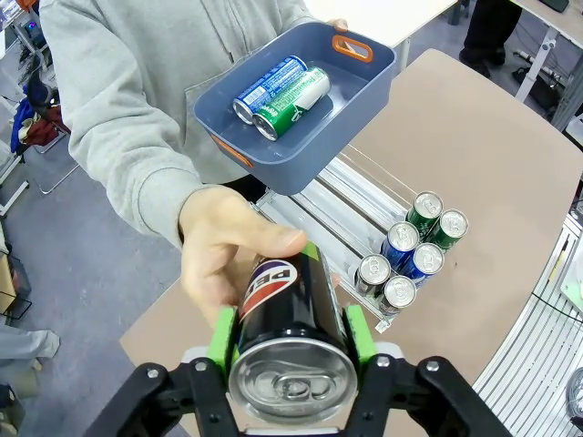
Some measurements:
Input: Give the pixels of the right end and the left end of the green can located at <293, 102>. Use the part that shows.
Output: <326, 74> and <260, 132>
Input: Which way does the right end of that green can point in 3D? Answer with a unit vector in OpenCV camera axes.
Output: x=0.67, y=-0.71, z=0.20
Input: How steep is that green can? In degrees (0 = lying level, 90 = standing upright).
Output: 1°.
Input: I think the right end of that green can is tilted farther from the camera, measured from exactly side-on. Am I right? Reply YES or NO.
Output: YES
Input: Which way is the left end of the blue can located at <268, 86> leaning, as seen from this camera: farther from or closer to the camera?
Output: Closer.
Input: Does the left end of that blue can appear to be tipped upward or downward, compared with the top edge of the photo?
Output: Down.
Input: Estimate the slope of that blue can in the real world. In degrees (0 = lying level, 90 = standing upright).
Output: 1°.
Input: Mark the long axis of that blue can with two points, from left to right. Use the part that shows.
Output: <236, 113> and <301, 60>
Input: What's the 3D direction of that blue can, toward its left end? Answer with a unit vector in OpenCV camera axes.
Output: x=-0.68, y=0.71, z=-0.21
